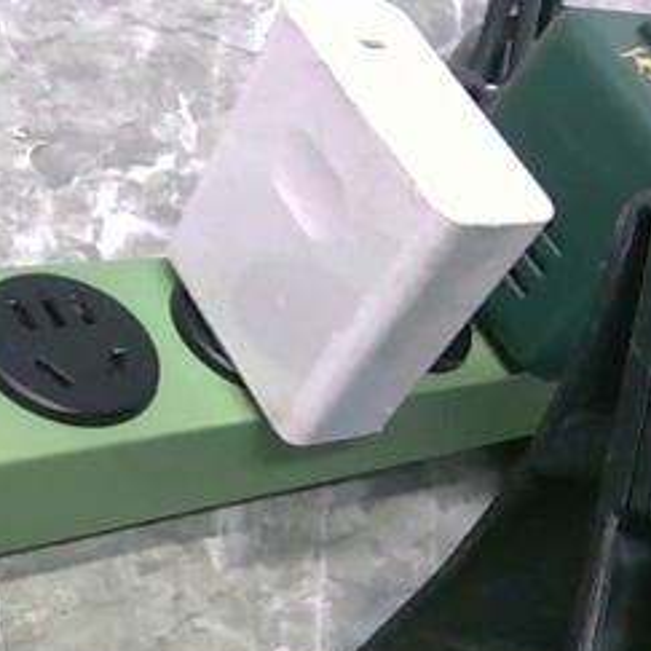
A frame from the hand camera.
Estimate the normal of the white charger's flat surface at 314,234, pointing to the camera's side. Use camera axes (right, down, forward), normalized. [-0.73, 0.08, -0.68]
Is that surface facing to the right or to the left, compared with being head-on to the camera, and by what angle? 47 degrees left
